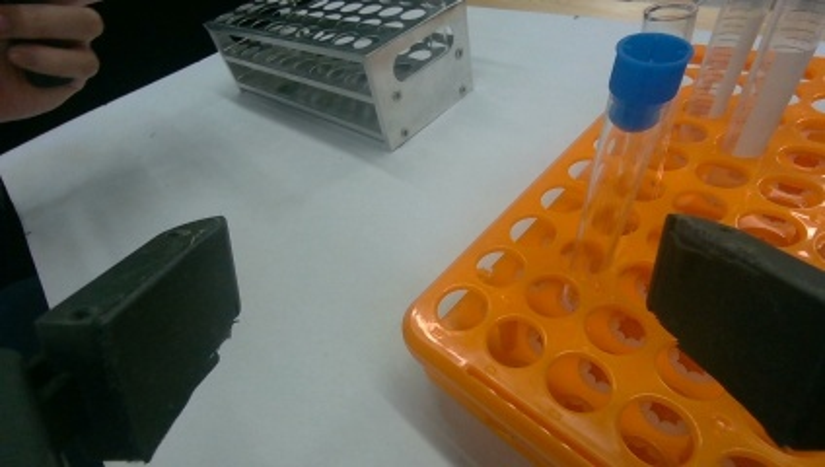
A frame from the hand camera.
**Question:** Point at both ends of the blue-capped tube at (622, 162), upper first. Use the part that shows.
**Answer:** (655, 33) and (592, 275)

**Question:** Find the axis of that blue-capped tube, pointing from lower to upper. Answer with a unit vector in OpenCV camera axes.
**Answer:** [-0.18, -0.62, -0.76]

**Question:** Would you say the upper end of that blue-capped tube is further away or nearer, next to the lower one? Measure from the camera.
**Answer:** nearer

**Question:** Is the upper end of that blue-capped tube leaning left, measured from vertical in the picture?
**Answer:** no

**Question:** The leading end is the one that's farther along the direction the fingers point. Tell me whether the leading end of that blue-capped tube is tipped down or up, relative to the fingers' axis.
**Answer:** down

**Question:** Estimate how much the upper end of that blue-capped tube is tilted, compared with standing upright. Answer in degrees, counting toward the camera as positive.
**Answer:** 5

